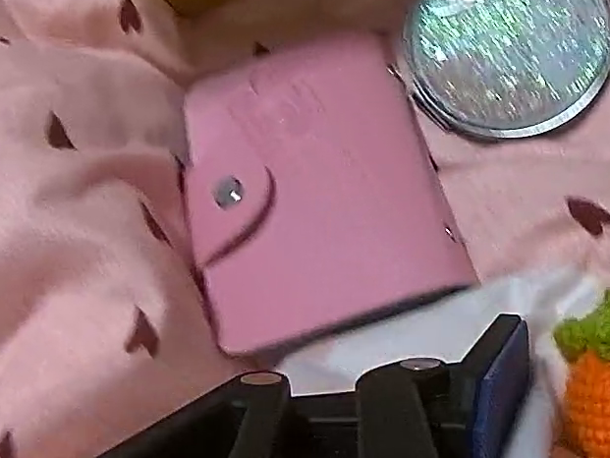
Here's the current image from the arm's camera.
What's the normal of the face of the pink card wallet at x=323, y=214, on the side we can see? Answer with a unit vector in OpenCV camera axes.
(-0.27, -0.51, -0.82)
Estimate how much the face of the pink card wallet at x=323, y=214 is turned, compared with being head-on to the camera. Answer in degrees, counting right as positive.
-17
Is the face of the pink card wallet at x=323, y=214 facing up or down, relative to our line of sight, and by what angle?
Up by 33 deg.
